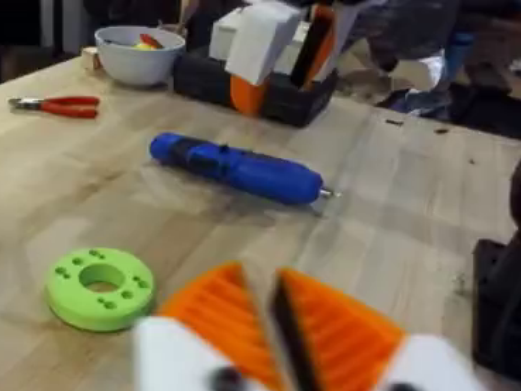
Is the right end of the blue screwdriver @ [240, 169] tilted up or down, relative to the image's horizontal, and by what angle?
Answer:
down by 16 degrees
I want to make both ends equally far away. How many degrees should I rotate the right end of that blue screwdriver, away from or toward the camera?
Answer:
turn it away from the camera by 16 degrees
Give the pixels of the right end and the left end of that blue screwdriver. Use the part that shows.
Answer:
[335, 197] and [151, 143]
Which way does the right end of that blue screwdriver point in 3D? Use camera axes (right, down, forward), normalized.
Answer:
(0.93, 0.30, -0.22)
